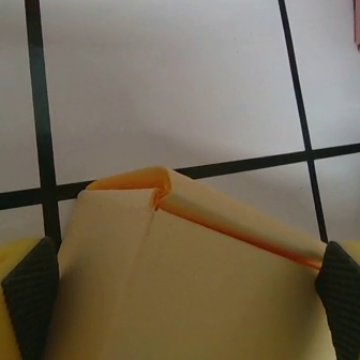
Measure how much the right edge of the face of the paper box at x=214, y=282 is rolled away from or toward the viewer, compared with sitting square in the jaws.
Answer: away by 30 deg
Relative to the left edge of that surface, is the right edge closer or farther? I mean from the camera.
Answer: farther
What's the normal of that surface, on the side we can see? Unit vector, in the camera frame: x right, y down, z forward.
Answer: [0.49, -0.01, -0.87]
